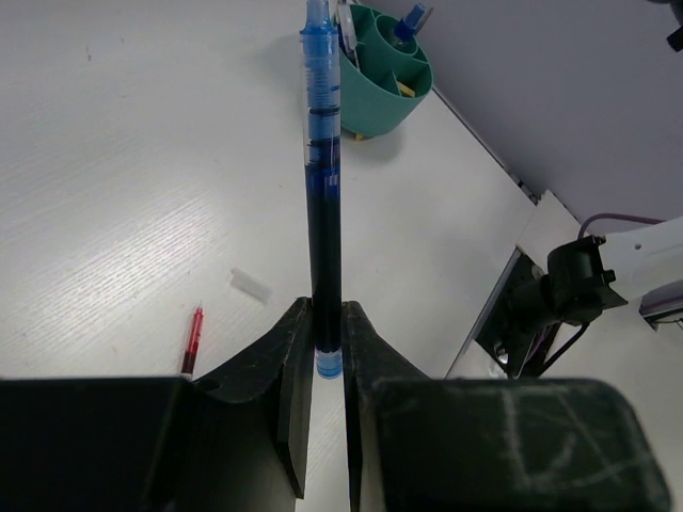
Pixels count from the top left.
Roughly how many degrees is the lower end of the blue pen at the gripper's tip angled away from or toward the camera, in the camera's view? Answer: 30 deg away from the camera
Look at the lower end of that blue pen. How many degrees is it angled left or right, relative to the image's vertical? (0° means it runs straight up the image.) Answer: 1 deg right
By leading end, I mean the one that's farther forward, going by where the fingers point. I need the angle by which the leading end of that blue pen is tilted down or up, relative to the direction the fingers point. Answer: 72 deg up
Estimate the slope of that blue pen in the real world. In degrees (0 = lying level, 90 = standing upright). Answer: 49 deg
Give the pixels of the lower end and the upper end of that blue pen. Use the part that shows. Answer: (327, 378) and (320, 0)
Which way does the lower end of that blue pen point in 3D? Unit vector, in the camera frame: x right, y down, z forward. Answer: (0.00, 0.85, 0.53)
